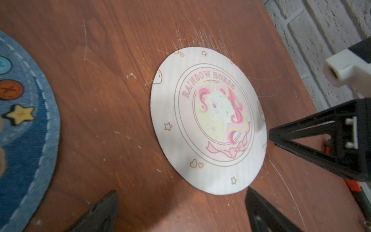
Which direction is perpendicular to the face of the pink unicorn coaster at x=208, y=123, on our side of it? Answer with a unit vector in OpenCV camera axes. (0.45, -0.28, -0.85)
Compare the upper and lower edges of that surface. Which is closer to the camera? The lower edge.
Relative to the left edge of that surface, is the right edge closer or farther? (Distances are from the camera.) Farther.
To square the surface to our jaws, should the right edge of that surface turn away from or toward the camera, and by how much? Turn it 26° toward the camera.
